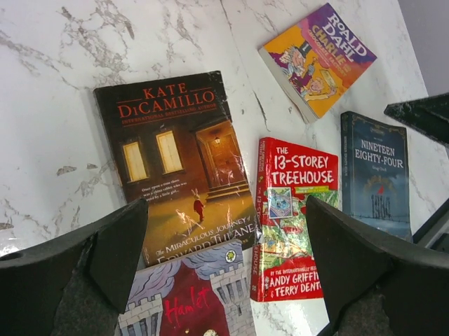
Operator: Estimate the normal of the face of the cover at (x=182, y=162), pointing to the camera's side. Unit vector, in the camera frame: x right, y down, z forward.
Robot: (0.37, -0.08, -0.93)
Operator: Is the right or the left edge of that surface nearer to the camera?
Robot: left
